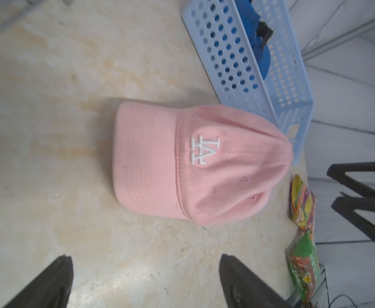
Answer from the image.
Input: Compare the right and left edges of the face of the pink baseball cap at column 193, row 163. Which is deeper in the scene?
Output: right
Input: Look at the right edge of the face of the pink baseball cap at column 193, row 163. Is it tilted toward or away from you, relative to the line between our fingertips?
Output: away
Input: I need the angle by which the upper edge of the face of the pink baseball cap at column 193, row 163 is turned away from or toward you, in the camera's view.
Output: 6° toward
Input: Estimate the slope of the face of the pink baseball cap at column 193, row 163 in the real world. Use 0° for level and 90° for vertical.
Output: 28°
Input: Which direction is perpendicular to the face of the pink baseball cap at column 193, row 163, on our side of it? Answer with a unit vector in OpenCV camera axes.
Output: x=0.40, y=0.05, z=-0.91
